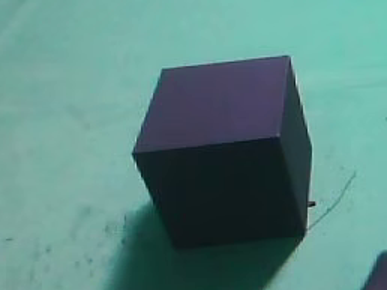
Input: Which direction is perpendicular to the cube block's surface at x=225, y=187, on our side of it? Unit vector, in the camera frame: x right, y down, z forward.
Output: [-0.15, 0.69, -0.71]
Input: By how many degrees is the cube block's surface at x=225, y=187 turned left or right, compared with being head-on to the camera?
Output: 10 degrees left
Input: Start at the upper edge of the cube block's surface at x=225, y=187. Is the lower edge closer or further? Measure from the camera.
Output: further
